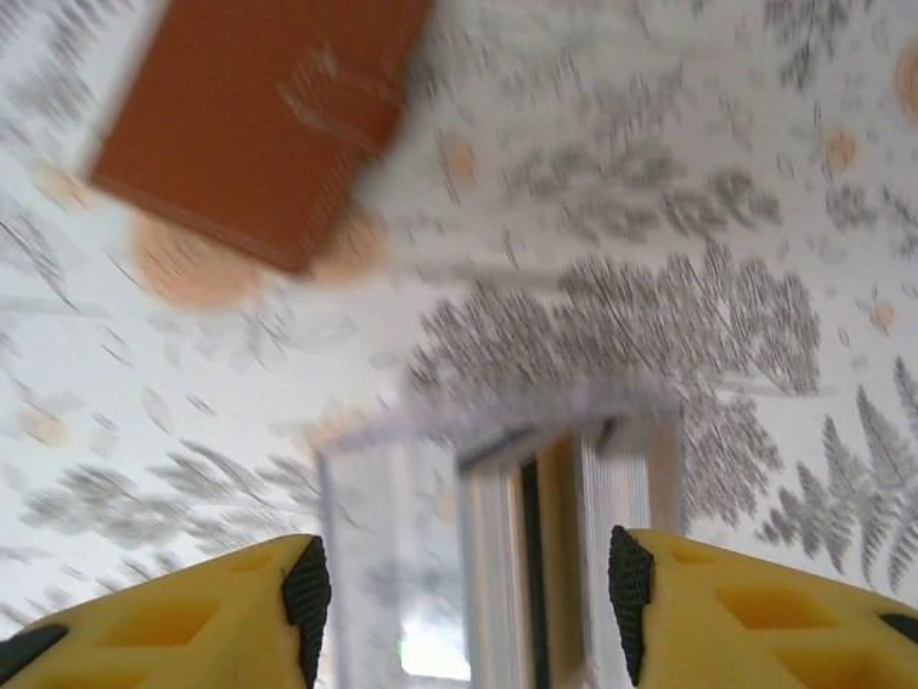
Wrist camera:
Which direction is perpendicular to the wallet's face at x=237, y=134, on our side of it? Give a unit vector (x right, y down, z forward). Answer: (0.04, 0.01, -1.00)
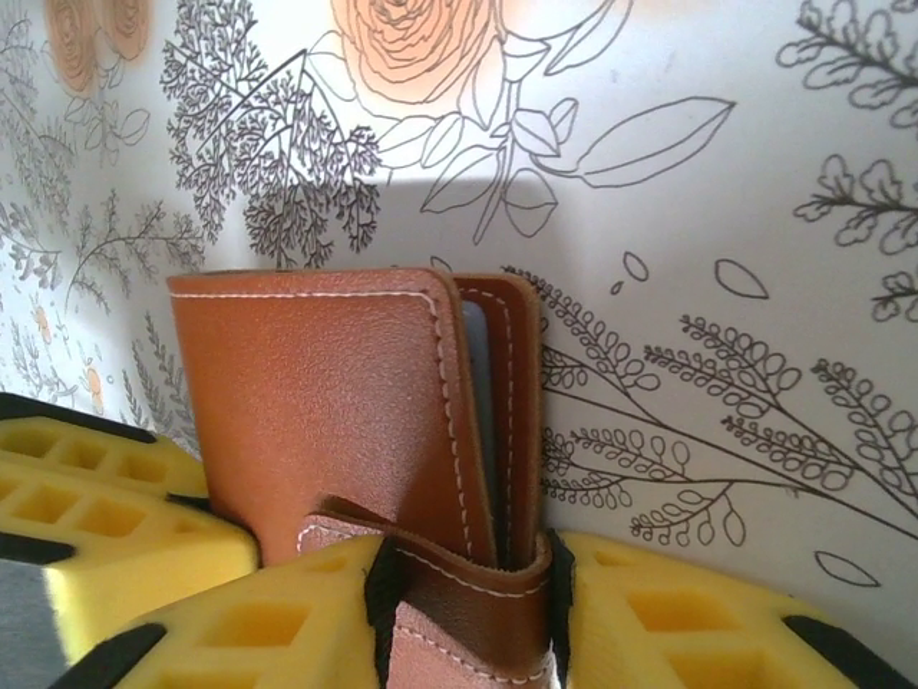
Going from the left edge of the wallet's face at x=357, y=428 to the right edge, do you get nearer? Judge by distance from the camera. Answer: yep
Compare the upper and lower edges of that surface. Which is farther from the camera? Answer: lower
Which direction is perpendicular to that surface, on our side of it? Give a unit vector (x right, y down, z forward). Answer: (-0.54, 0.29, -0.79)
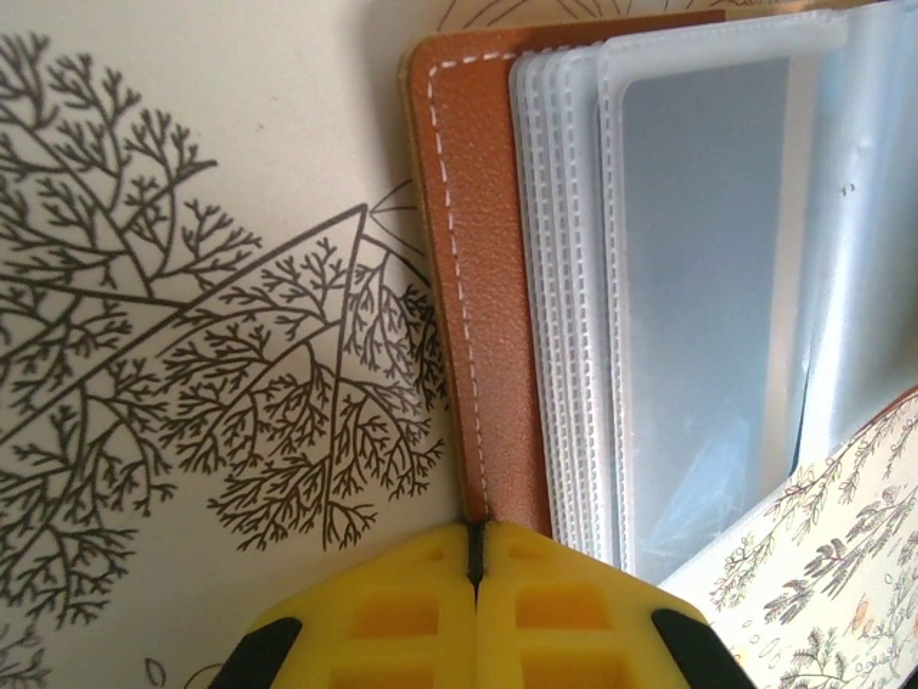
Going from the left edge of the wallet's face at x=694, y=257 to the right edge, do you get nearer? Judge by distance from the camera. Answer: nope
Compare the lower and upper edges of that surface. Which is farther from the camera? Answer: lower
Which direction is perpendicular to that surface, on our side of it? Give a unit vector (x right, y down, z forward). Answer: (0.56, 0.24, -0.79)
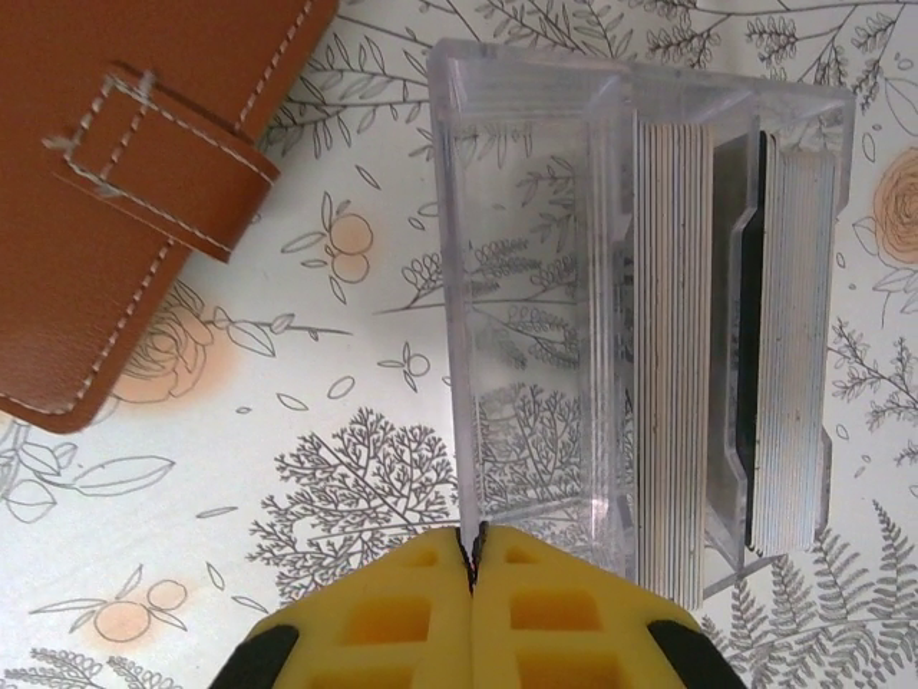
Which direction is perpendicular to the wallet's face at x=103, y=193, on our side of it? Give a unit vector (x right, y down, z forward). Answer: (0.29, 0.12, -0.95)
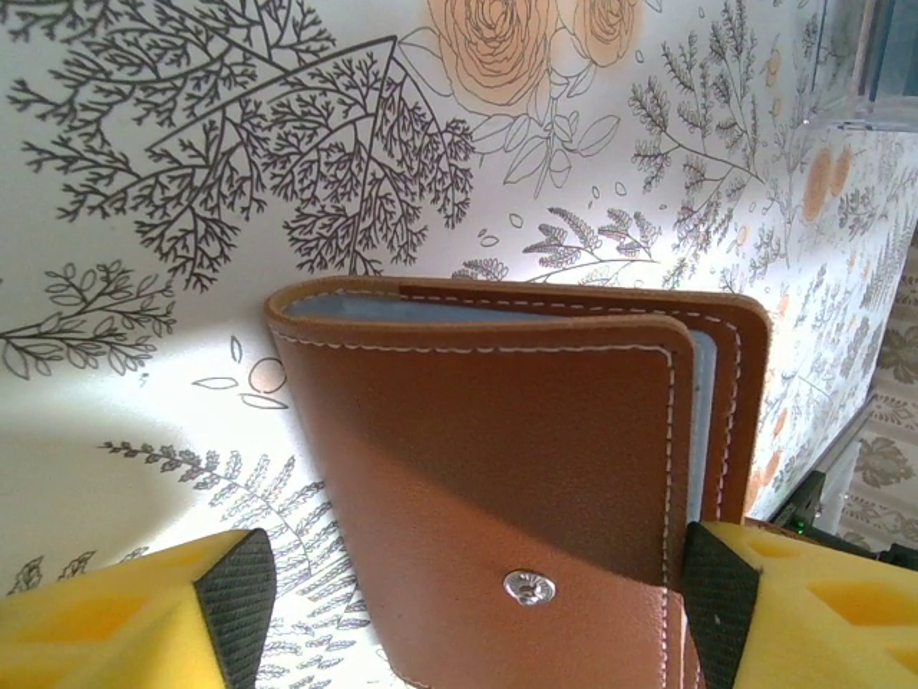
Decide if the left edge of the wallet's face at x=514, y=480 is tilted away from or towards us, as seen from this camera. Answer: away
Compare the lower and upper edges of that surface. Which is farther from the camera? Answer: lower
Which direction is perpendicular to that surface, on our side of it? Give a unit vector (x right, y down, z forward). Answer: (-0.30, 0.50, -0.81)
